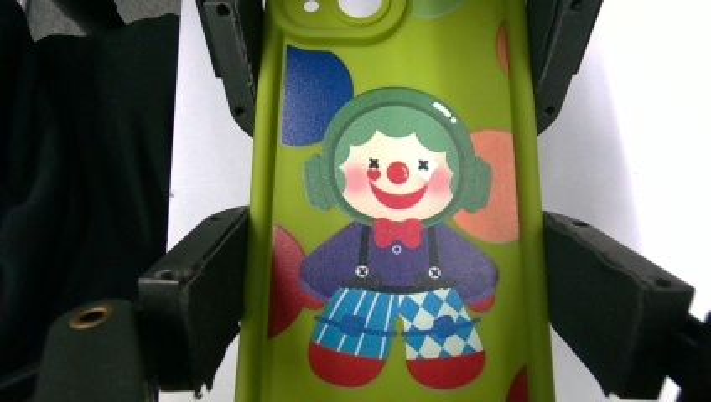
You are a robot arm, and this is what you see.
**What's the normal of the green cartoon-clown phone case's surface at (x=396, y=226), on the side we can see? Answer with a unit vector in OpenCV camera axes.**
(-0.02, -0.20, -0.98)

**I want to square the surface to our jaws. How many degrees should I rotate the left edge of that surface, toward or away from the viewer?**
turn it 1 degree toward the viewer

